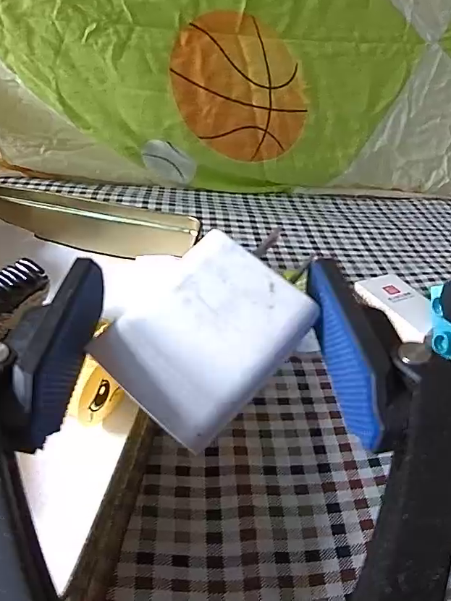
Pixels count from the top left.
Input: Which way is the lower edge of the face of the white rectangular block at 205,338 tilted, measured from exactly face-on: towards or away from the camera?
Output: towards
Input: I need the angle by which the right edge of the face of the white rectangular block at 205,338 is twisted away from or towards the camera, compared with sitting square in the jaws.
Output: 0 degrees
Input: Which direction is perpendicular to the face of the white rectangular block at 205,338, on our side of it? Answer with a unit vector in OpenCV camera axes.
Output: (0.05, -0.35, -0.94)
